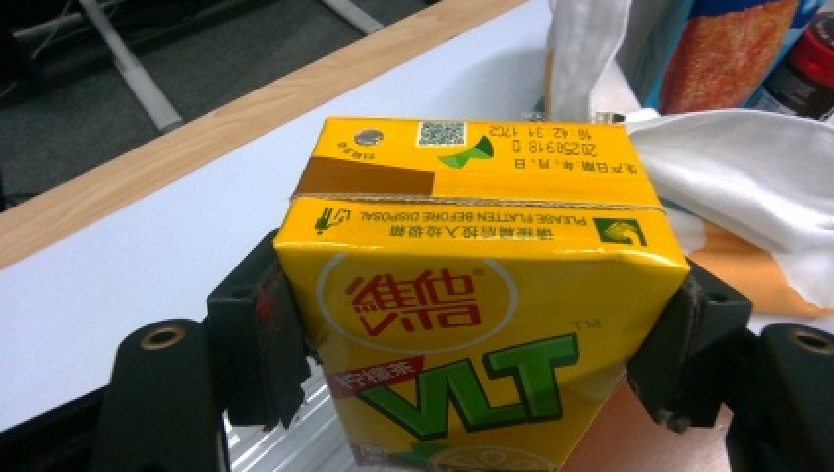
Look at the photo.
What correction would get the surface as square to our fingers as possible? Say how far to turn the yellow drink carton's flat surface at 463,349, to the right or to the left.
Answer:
turn it right by 4 degrees
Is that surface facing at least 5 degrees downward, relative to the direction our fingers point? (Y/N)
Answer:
Y
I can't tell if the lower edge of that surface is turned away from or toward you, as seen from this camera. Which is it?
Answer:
away
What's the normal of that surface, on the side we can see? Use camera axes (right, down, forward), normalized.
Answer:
x=-0.07, y=0.61, z=-0.79
